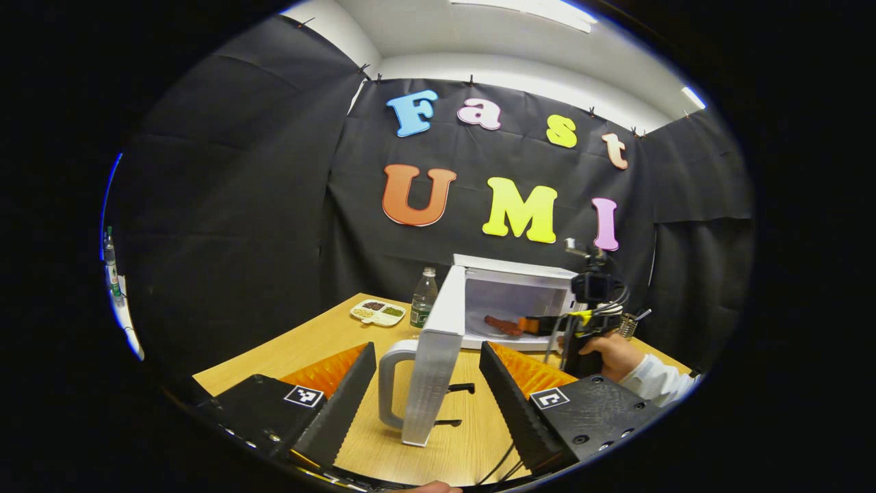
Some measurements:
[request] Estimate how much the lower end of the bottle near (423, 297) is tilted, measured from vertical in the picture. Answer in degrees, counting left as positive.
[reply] 14
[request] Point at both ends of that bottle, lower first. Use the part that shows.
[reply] (416, 327) and (431, 267)
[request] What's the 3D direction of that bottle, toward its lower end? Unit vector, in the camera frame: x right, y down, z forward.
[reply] [-0.21, 0.97, -0.14]
